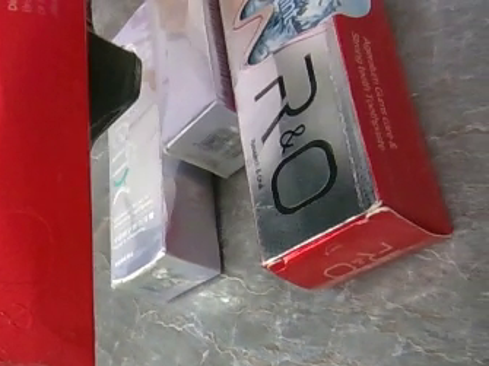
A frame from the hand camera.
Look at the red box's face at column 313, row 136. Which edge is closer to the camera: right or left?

Right.

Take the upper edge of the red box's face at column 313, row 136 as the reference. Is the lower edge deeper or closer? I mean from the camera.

Closer.

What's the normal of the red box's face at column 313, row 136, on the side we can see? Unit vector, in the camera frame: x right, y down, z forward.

(-0.67, -0.33, -0.66)

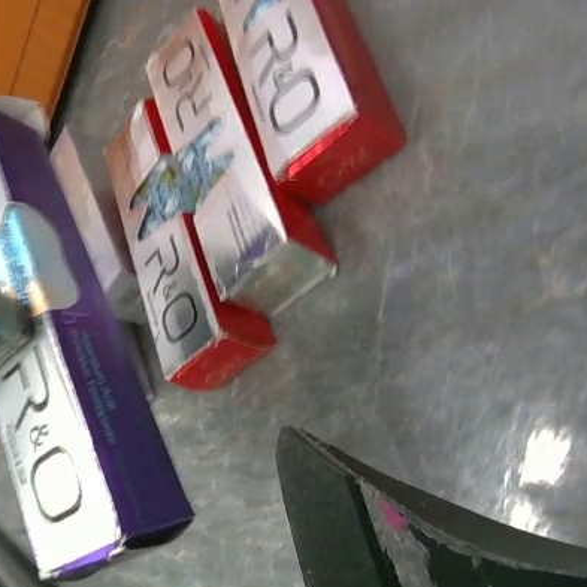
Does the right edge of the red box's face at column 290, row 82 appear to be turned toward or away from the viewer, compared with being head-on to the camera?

Toward.

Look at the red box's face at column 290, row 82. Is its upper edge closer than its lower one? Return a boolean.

False

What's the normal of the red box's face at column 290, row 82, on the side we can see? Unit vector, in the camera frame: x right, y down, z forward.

(-0.61, -0.22, -0.76)

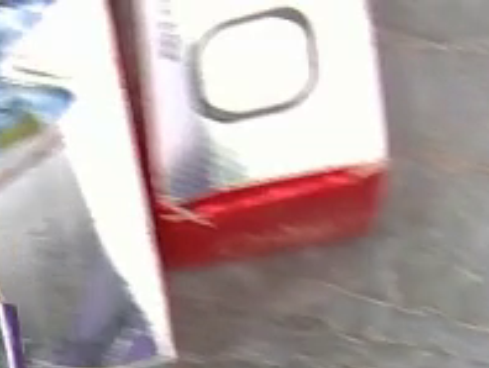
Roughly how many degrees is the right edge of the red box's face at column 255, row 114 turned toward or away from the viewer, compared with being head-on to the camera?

3° toward.

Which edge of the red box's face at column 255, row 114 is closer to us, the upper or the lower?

Lower.

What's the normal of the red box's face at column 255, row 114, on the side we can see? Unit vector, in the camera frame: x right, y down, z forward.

(-0.04, -0.41, -0.91)

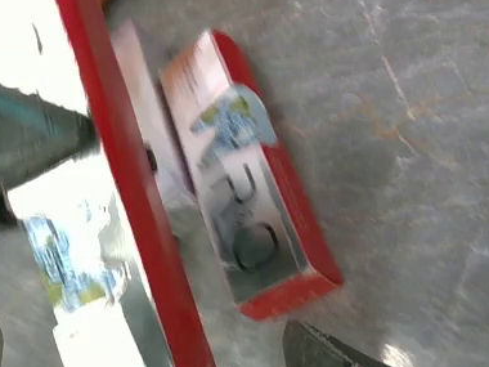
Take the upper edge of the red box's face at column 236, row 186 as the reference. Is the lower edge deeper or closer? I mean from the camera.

Closer.

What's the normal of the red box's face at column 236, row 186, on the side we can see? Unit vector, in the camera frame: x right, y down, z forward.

(-0.50, -0.37, -0.78)

